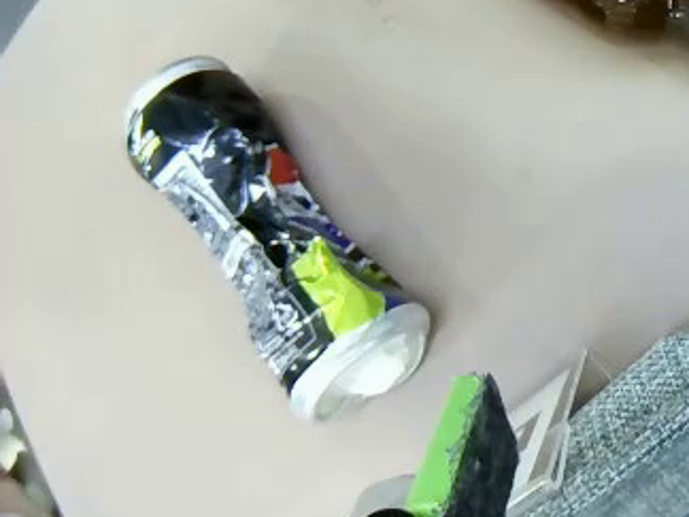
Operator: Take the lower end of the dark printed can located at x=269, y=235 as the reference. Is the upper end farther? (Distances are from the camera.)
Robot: yes
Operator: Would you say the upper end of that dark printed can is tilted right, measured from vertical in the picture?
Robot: no
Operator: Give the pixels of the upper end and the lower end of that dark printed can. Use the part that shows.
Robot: x=169, y=66 and x=383, y=396
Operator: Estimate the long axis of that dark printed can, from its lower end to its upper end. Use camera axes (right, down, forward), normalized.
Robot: (-0.55, -0.75, 0.36)
